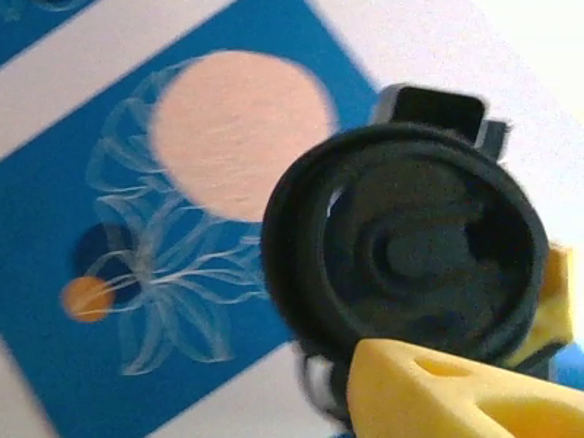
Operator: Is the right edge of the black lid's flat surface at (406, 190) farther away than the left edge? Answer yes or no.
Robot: yes
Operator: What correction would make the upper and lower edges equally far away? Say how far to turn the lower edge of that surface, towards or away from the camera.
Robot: turn it 3 deg away from the camera
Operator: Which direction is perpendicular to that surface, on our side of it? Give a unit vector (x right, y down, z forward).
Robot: x=0.32, y=0.01, z=-0.95
